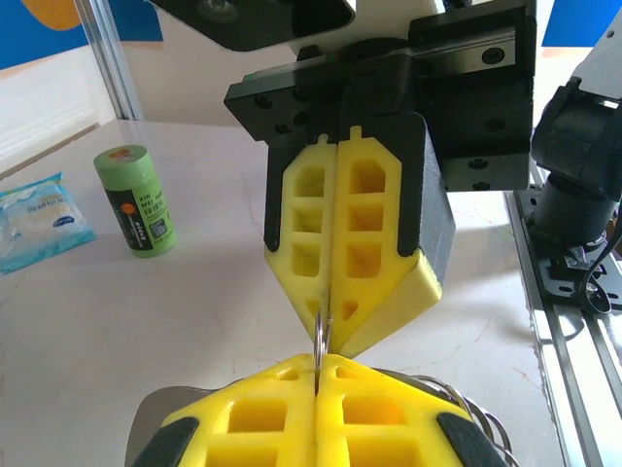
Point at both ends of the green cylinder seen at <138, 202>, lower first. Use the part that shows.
<156, 255> and <118, 147>
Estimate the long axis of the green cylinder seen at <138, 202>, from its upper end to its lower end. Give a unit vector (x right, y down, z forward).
x=0.05, y=0.82, z=0.57
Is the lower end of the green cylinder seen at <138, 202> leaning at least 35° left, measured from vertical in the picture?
no
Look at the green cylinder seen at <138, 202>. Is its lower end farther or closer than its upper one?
farther
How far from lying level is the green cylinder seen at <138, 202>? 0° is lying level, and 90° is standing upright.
88°
